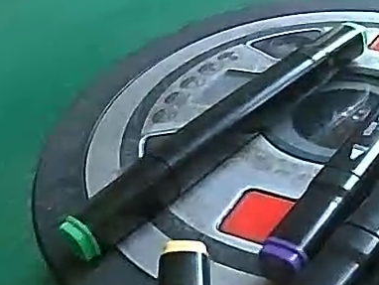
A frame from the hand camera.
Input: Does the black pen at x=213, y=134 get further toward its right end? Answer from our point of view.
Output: yes
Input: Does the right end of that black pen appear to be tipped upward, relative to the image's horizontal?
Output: yes
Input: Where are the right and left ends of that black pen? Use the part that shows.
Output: x=358, y=27 and x=72, y=248
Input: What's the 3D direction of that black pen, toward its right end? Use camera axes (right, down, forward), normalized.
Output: [0.69, -0.54, 0.49]
